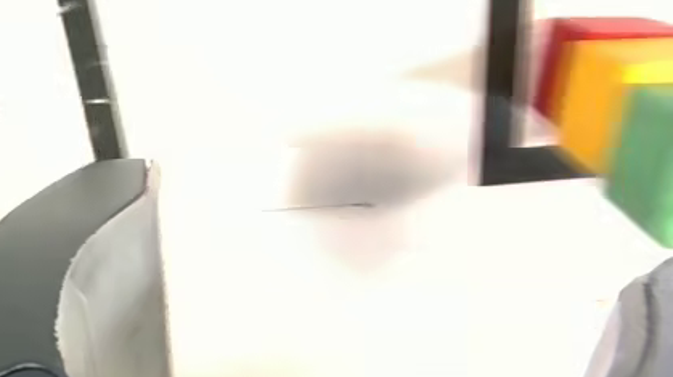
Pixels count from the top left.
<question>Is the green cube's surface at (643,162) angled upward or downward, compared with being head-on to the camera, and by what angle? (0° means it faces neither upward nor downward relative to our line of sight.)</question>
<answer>Up by 1 degree.</answer>
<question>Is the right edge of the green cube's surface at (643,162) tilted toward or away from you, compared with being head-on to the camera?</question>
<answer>Toward.</answer>
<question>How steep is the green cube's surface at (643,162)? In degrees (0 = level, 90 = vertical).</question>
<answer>88 degrees.</answer>
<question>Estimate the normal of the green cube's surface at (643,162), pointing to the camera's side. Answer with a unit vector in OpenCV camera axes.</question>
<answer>(-0.99, 0.01, -0.13)</answer>
